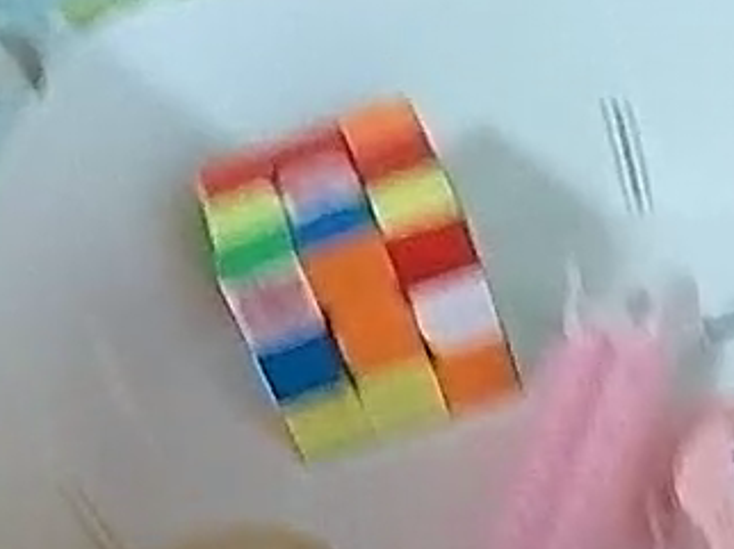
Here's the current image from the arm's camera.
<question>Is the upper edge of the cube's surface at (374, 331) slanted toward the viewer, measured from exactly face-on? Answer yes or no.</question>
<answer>yes</answer>
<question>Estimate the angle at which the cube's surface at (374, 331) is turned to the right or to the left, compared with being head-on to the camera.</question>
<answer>12 degrees right</answer>
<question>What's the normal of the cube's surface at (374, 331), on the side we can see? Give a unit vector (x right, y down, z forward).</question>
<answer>[0.17, 0.51, -0.84]</answer>
